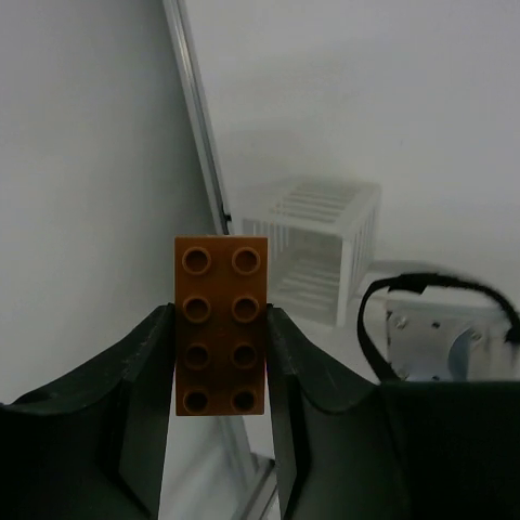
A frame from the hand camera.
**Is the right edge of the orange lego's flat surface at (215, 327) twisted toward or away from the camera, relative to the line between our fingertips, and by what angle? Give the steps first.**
Normal (right, down, forward): (0.07, 0.02, -1.00)
Line between the fingertips: (1.00, -0.01, 0.05)
Result: 1° away from the camera.

